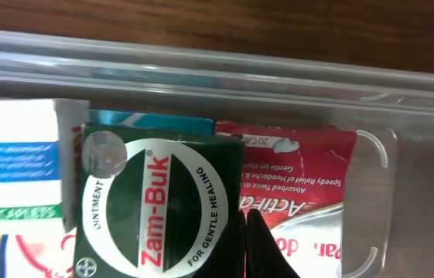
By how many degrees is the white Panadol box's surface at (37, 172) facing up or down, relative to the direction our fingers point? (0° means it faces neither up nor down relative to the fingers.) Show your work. Normal (right, down, forward): x=0.02, y=0.09, z=-1.00
Fingers: x=0.11, y=-0.42, z=0.90
Result: Up by 20°.
